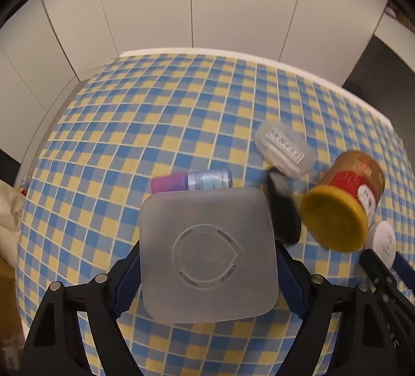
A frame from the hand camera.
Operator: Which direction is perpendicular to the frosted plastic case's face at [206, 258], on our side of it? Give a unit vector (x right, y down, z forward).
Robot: x=0.02, y=-0.33, z=-0.94
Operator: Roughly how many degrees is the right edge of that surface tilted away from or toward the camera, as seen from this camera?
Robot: Away from the camera by 1°
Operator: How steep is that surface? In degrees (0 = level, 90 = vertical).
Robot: 1°
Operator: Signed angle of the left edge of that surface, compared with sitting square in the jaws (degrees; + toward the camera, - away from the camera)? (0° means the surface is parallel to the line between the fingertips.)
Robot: 0
